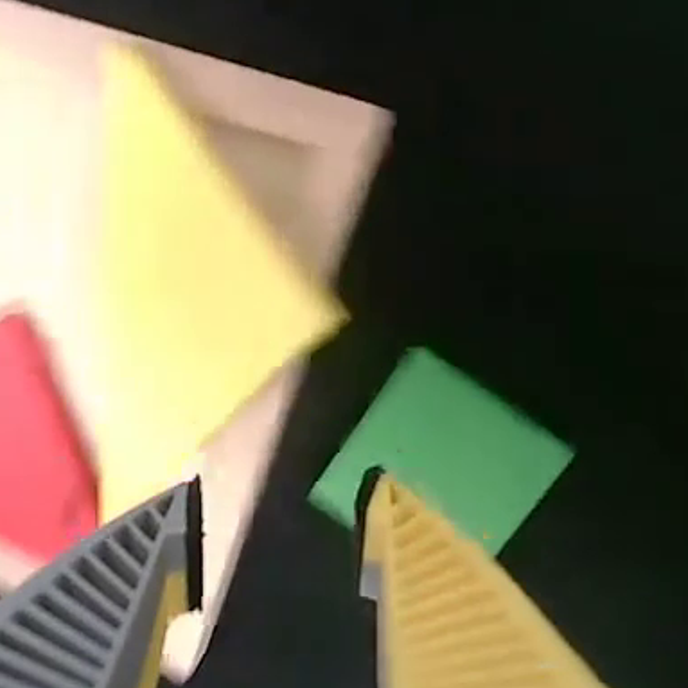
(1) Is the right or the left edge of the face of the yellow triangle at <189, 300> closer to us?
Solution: Right
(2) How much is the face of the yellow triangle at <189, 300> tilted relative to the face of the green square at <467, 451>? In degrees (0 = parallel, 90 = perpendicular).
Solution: 16 degrees
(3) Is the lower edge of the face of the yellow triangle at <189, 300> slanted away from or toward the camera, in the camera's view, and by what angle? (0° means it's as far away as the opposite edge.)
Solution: Away by 1 degree
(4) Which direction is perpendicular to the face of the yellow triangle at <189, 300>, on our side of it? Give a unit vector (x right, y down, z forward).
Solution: [-0.28, 0.07, -0.96]
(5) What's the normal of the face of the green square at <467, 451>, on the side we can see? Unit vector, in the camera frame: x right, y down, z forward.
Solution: [-0.12, -0.16, -0.98]
